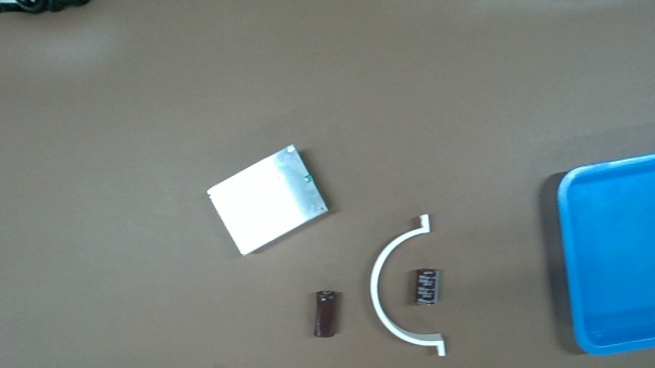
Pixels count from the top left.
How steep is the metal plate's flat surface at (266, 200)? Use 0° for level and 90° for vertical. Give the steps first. Normal (right, down, forward): (-0.06, -0.08, -1.00)
Up: (-0.06, -0.09, -0.99)
Result: 0°
